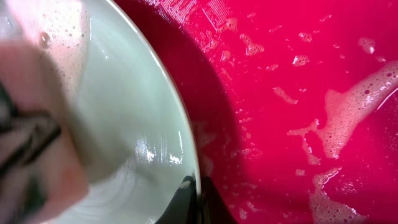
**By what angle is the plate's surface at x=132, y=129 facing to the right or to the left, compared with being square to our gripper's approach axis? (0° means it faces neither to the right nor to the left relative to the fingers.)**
16 degrees left

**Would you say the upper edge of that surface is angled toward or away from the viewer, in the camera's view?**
Toward

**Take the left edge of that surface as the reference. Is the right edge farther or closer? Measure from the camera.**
Closer

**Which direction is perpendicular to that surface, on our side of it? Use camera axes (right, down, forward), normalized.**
(-0.28, 0.21, -0.94)

